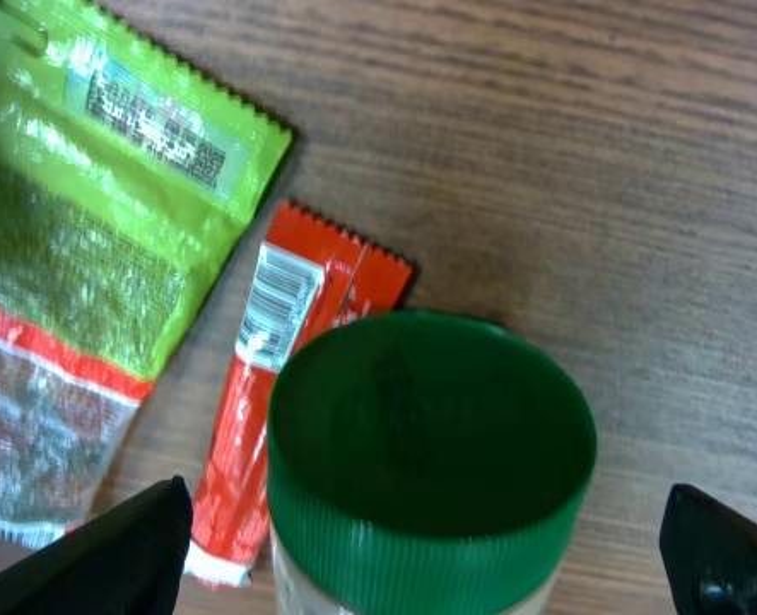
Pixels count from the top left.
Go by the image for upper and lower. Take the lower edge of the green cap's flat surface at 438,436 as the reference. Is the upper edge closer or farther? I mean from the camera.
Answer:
farther
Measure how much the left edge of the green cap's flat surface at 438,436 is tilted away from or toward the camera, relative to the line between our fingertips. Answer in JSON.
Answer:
{"direction": "toward", "degrees": 4}
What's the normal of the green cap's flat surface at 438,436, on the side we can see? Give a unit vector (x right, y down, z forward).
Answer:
(0.03, -0.83, -0.56)
